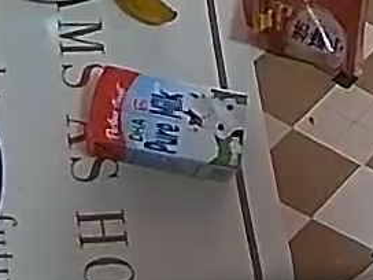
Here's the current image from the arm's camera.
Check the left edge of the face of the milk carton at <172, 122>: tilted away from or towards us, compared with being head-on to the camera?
Towards.
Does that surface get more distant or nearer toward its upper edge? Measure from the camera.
More distant.
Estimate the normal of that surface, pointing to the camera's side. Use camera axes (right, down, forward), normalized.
x=0.17, y=-0.31, z=-0.94
